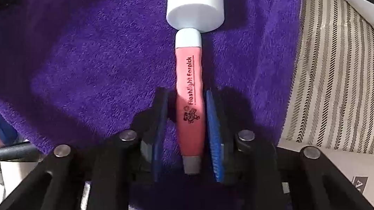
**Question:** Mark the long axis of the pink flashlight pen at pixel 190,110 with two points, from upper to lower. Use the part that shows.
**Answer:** 187,46 and 192,174

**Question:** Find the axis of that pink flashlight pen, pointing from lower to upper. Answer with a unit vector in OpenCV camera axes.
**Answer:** x=-0.03, y=-0.99, z=0.12

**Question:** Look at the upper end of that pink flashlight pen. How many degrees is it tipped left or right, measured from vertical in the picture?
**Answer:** 2 degrees left

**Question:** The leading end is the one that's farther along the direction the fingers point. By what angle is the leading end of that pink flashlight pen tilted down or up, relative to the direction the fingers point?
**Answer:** 51 degrees up

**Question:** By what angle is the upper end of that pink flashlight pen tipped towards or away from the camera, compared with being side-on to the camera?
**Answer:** 6 degrees away from the camera

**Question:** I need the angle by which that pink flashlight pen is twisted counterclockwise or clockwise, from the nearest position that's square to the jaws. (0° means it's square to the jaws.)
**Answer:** 3 degrees counterclockwise

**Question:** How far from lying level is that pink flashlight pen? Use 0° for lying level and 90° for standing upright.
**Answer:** 2 degrees

